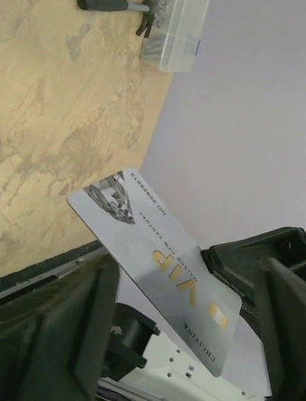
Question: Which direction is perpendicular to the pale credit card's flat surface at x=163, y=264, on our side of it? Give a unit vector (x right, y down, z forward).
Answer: (0.67, -0.54, -0.51)

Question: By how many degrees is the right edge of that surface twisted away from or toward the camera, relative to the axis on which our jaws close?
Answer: 46° away.

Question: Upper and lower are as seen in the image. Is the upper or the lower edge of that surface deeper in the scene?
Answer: Upper.

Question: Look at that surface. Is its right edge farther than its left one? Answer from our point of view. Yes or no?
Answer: Yes.

